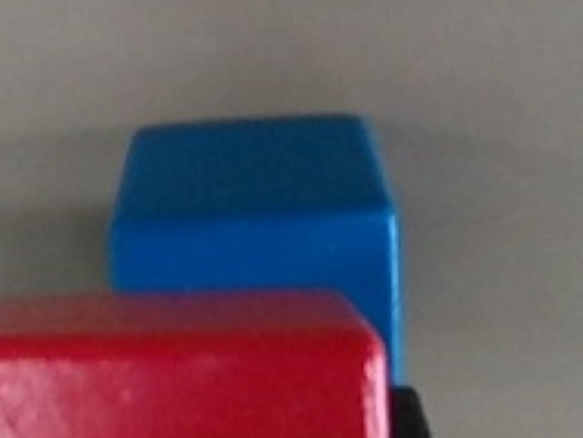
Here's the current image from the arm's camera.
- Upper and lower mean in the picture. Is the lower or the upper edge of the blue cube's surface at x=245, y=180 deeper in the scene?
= Upper.
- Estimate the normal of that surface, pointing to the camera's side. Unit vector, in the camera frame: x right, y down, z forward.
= [-0.04, -0.90, -0.44]
